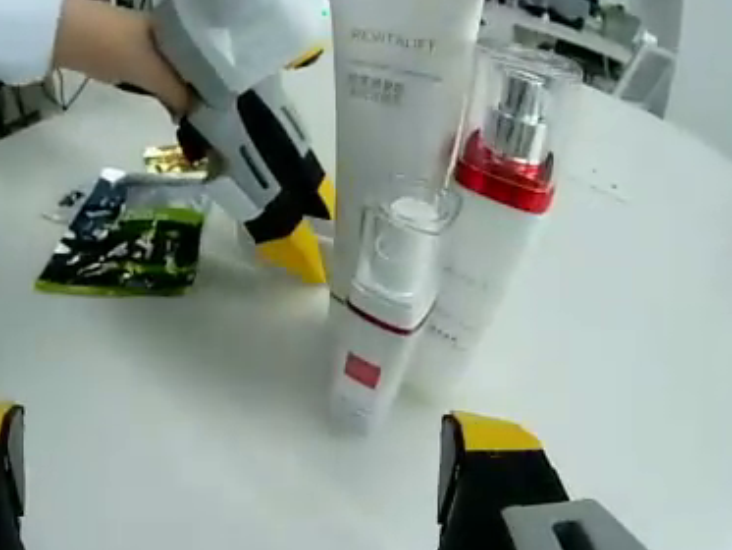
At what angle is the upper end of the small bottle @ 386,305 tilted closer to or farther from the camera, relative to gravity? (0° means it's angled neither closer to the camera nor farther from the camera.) Farther by 6°
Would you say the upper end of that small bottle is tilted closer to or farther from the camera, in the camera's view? Closer
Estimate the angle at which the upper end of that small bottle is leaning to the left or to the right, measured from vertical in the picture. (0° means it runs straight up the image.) Right by 16°
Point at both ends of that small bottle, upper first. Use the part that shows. 416,179 and 345,428
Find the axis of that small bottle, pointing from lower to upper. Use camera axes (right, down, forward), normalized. (0.17, -0.79, -0.59)
